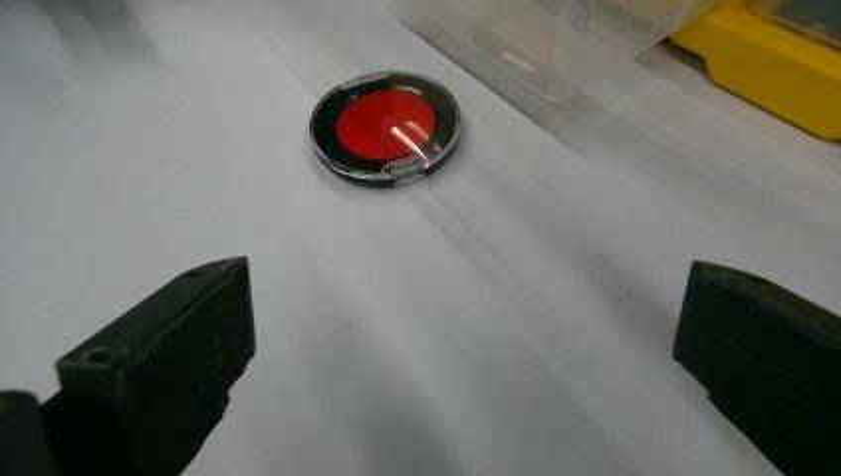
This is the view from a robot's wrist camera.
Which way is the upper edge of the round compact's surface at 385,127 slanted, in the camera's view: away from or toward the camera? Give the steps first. Normal (right, down, forward): x=-0.04, y=-0.52, z=-0.85
Result: away from the camera
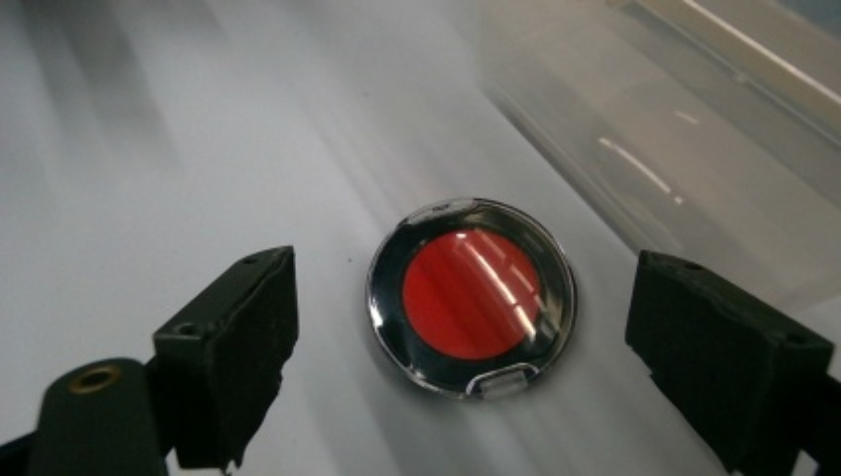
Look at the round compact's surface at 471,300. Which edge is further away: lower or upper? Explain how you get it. Normal (right, down, forward): x=-0.06, y=-0.42, z=-0.90
Result: the upper edge
